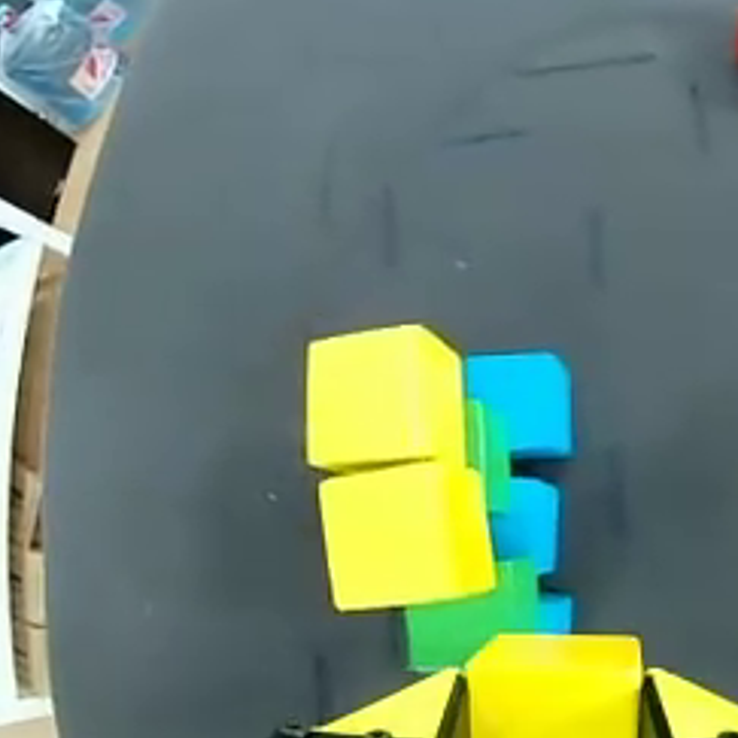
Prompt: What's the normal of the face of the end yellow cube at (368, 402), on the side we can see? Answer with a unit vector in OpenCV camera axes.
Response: [-0.42, -0.24, -0.88]

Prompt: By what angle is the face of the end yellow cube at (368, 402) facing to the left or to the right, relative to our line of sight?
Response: 25 deg left

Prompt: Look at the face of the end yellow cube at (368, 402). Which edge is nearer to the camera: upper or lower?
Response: Lower

